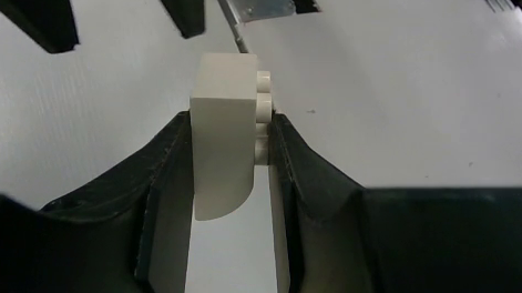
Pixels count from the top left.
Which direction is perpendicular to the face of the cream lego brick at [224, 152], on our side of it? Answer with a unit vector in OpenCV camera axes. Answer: (-0.02, 0.61, -0.79)
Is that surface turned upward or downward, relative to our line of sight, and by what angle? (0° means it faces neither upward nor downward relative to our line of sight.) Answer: downward by 38°
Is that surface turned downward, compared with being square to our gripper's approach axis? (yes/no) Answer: no
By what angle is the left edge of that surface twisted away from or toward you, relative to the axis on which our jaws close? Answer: away from me by 2°
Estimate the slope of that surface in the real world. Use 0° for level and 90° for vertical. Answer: 63°
